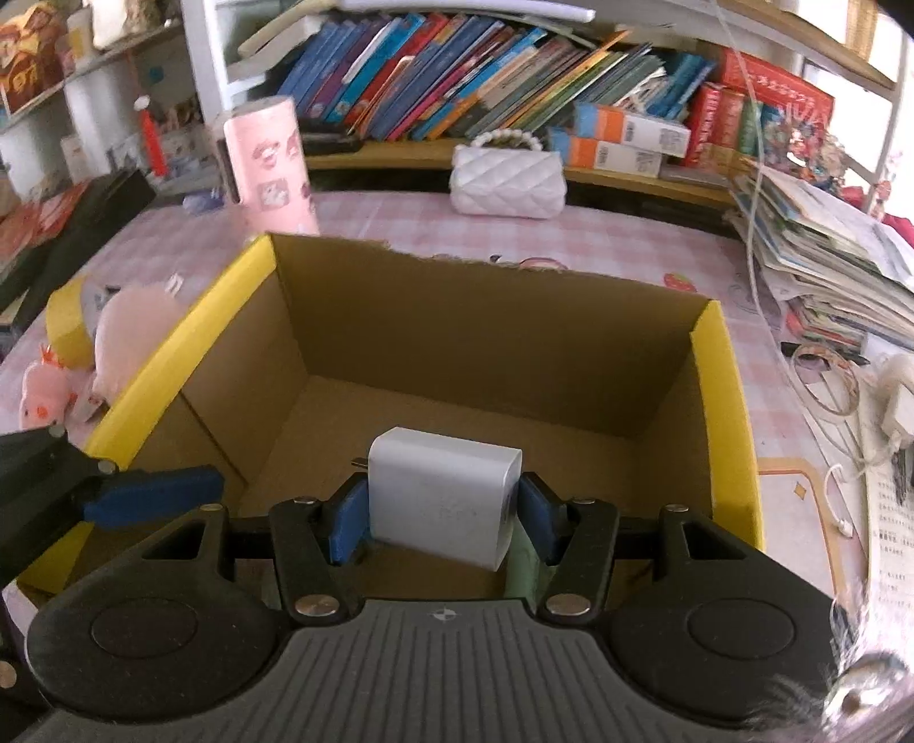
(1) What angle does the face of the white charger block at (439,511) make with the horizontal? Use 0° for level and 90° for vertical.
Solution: 54 deg
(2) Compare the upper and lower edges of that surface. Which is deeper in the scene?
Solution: Lower
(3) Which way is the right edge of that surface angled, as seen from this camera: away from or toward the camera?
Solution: Toward
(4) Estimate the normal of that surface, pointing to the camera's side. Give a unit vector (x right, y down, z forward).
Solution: [-0.25, 0.18, -0.95]
